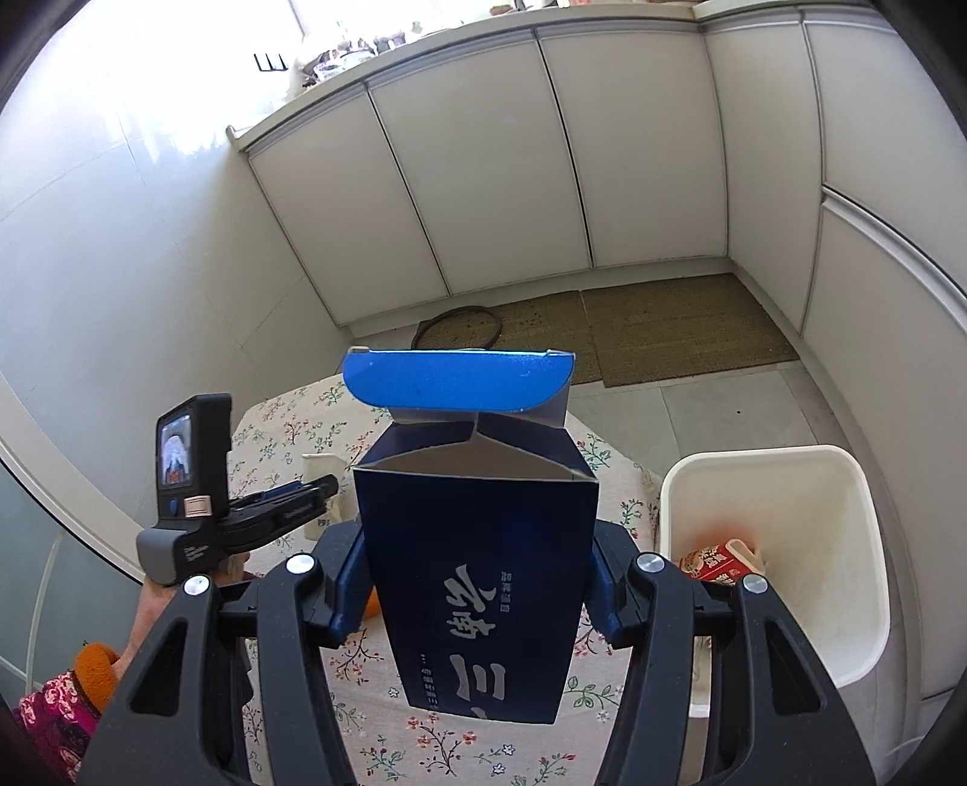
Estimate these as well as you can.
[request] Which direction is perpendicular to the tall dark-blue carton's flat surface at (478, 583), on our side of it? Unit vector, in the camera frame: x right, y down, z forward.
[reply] x=-0.13, y=0.16, z=-0.98
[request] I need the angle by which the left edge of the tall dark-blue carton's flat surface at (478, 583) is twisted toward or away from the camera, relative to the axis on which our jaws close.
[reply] 8° away from the camera
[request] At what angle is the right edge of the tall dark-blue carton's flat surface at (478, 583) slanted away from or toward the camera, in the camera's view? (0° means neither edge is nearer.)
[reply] 10° toward the camera
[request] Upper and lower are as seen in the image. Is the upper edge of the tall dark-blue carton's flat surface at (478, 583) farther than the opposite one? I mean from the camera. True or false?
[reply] false
